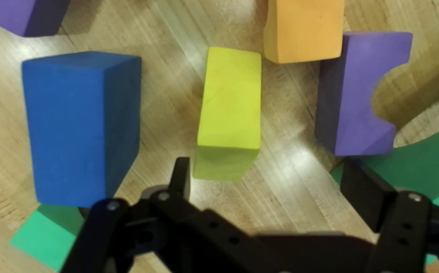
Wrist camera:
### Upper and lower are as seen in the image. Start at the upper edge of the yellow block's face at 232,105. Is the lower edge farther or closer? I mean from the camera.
Closer

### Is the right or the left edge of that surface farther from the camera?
The right edge

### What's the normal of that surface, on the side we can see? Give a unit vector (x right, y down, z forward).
x=0.11, y=-0.40, z=-0.91

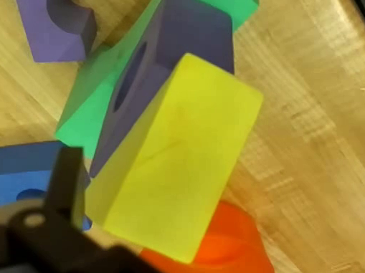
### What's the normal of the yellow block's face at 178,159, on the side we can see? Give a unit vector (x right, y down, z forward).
x=0.27, y=-0.02, z=-0.96

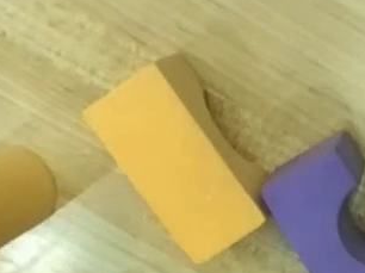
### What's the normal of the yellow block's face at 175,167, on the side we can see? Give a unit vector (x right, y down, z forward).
x=-0.30, y=0.14, z=-0.94

